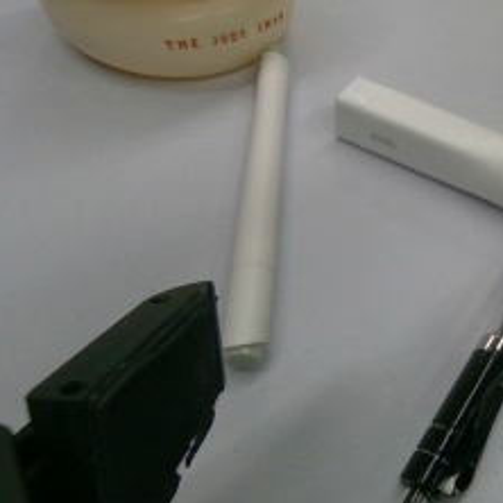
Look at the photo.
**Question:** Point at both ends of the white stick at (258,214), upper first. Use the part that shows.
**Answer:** (278,51) and (241,370)

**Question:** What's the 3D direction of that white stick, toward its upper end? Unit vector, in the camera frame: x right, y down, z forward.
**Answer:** (0.09, -0.79, 0.61)

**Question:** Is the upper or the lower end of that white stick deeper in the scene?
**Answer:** upper

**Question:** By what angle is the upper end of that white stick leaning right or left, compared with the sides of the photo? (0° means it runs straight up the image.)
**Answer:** 7° right

